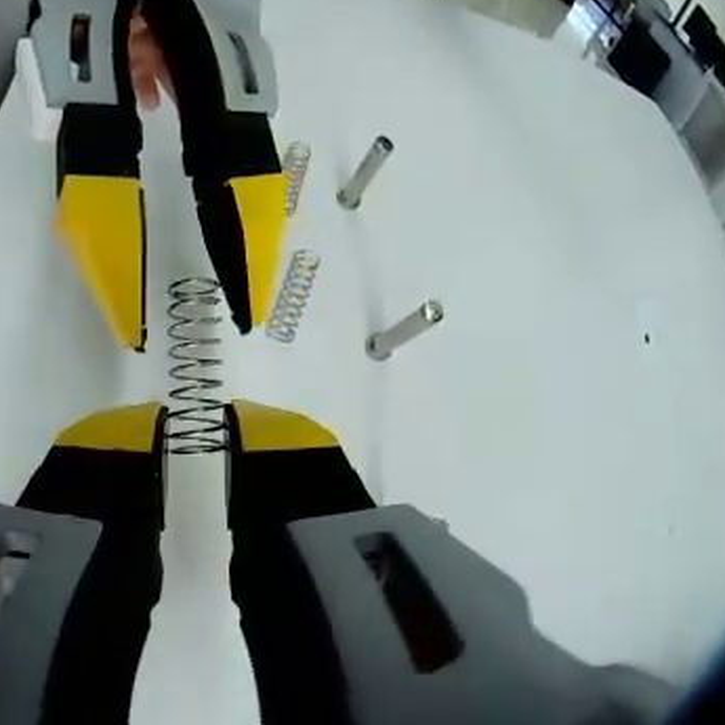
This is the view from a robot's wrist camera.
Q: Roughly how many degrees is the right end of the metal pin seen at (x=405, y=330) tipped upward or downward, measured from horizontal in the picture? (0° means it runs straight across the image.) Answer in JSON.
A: {"direction": "up", "degrees": 32}
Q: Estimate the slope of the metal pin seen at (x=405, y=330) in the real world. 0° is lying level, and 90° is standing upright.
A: 89 degrees.
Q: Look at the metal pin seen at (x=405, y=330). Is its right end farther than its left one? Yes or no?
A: No.
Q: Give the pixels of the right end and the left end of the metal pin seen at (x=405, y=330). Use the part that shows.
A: (x=442, y=306) and (x=368, y=353)
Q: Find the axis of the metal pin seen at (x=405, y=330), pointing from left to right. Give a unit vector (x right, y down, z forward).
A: (0.46, -0.24, -0.85)
